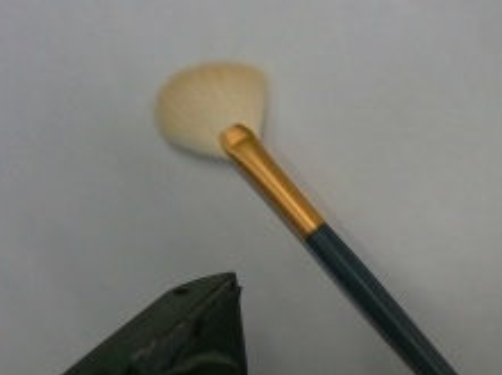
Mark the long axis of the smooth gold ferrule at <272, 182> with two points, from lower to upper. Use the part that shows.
<315, 230> and <226, 129>

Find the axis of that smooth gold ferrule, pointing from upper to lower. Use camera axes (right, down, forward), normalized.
[0.61, 0.72, -0.34]

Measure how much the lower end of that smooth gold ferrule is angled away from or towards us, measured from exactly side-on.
Towards by 19 degrees

